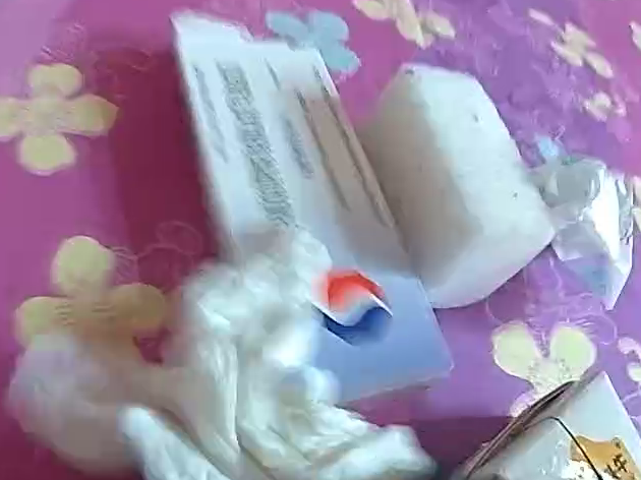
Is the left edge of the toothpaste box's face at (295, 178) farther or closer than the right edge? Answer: closer
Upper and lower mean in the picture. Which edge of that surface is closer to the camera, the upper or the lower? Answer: the lower edge
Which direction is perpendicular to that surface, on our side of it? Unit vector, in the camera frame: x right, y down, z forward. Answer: x=0.32, y=-0.50, z=-0.80
